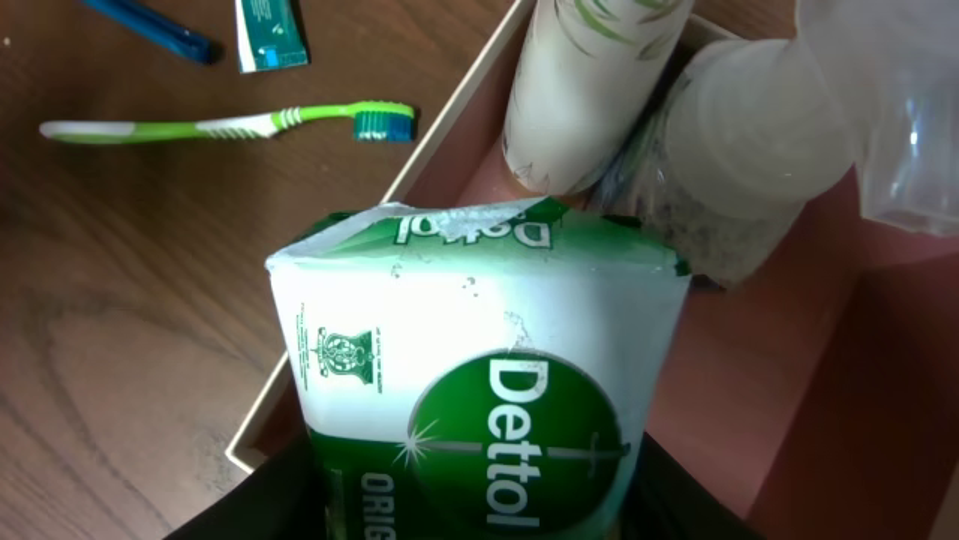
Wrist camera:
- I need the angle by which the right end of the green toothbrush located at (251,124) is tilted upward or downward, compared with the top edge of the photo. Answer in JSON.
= {"direction": "up", "degrees": 4}
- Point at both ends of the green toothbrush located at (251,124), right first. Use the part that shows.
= (414,112) and (43,139)
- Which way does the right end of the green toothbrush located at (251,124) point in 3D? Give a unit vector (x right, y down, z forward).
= x=1.00, y=-0.07, z=0.02
